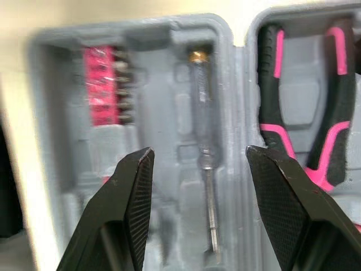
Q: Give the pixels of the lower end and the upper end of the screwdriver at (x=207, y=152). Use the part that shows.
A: (x=215, y=262) and (x=199, y=50)
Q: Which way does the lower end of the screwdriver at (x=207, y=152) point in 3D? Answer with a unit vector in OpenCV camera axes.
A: [0.08, 0.99, 0.07]
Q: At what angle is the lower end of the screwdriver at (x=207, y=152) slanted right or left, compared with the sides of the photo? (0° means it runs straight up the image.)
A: 4° right.
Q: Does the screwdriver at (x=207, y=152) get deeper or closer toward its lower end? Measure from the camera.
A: Deeper.
